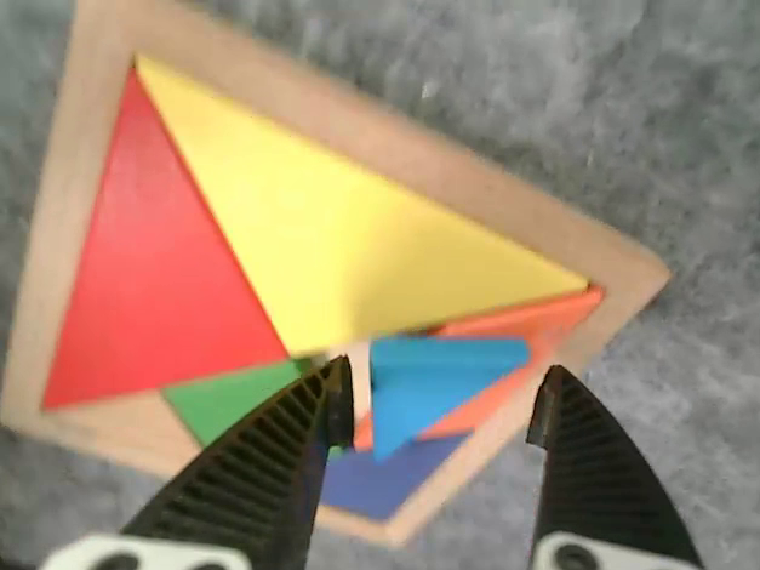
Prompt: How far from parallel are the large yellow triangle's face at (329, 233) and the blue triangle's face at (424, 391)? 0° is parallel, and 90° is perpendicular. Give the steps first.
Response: Normal (right, down, forward): [-0.06, 0.54, -0.84]
Other normal: [0.03, 0.65, -0.76]
Result: 10°

